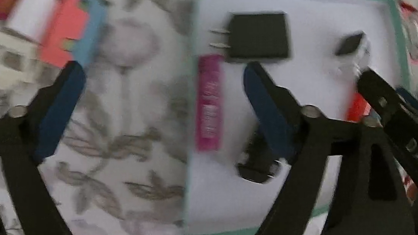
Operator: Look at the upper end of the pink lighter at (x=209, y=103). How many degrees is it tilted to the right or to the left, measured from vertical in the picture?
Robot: 1 degree right.
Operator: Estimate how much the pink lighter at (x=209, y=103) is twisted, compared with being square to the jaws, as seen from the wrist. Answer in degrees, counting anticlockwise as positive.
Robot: -3
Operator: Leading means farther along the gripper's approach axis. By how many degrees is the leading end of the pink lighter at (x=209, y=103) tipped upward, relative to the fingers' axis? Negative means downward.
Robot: 50
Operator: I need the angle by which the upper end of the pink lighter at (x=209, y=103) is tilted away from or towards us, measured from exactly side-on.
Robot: 0 degrees.
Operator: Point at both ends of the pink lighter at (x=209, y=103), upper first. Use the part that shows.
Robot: (x=209, y=54) and (x=208, y=152)
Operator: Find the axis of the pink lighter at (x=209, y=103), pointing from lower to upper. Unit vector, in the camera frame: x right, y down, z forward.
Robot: x=0.00, y=-1.00, z=-0.06
